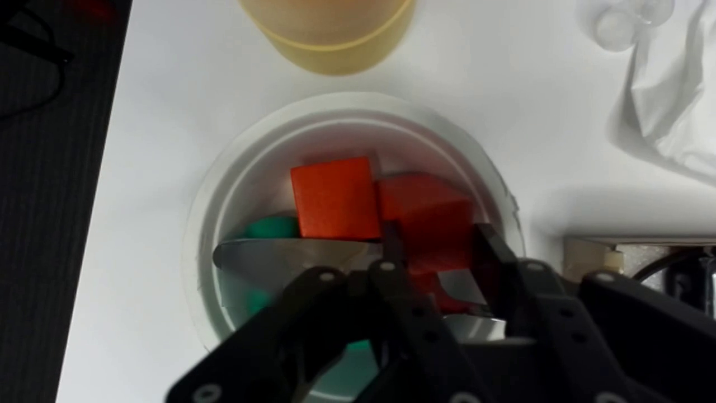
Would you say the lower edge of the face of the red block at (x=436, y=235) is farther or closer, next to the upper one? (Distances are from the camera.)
Farther
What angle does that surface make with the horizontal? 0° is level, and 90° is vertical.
14 deg
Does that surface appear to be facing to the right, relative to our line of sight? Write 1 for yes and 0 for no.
1
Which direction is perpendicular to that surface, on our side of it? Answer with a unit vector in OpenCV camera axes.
(0.15, 0.12, -0.98)
